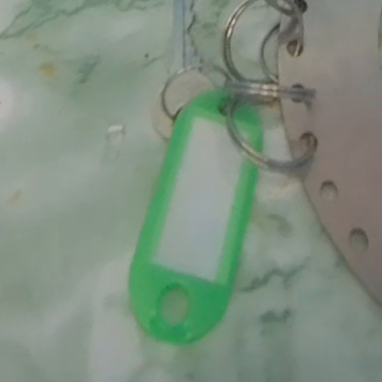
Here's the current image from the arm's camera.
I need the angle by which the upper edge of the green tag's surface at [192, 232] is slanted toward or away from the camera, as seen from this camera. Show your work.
Normal (right, down, forward): x=-0.05, y=-0.30, z=-0.95
Result: away by 15°
